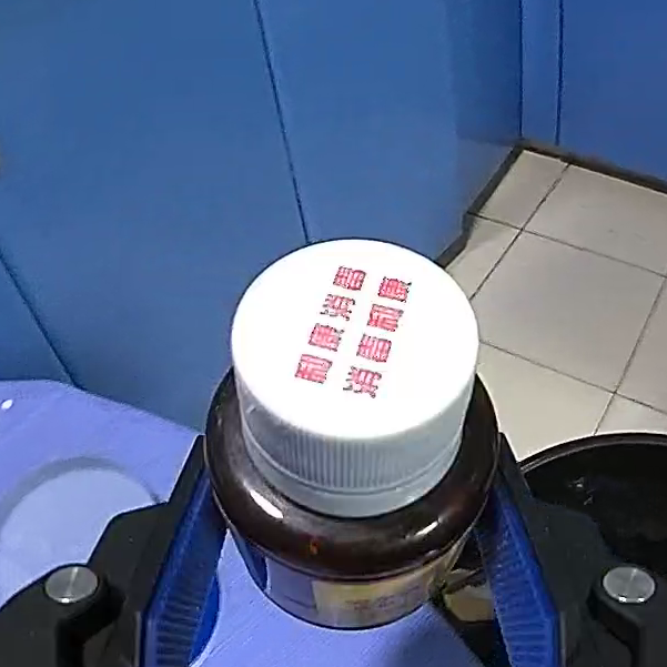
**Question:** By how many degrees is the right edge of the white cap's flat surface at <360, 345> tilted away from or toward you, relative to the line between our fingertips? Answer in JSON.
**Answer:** {"direction": "away", "degrees": 1}

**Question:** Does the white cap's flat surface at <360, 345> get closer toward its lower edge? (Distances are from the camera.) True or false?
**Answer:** True.

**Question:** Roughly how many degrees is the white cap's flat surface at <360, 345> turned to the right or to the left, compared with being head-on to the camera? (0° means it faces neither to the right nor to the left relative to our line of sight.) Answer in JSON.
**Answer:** {"direction": "right", "degrees": 4}

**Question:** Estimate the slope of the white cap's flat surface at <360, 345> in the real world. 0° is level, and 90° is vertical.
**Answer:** 15°.

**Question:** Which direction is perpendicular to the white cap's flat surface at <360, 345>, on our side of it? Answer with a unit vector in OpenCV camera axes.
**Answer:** (0.02, -0.54, -0.84)

